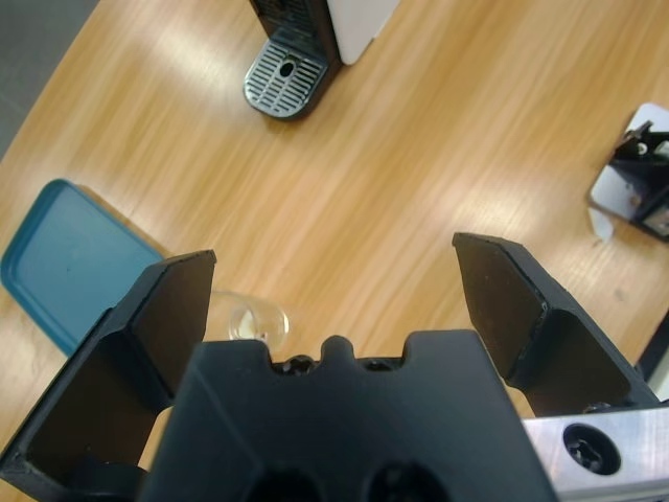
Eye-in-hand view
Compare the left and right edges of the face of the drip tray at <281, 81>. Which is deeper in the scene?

left

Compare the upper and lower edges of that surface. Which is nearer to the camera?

lower

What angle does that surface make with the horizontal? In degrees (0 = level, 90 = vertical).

2°

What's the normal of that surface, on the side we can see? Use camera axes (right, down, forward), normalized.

x=-0.23, y=-0.13, z=-0.97

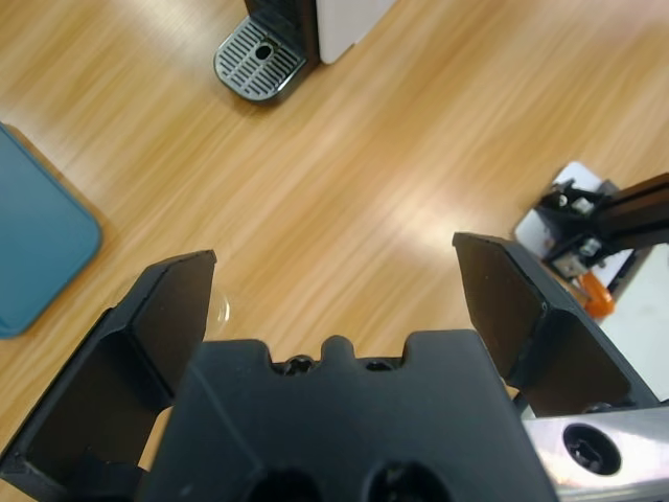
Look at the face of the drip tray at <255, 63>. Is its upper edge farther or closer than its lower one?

farther

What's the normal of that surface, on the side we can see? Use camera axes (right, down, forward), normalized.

x=-0.02, y=-0.12, z=-0.99

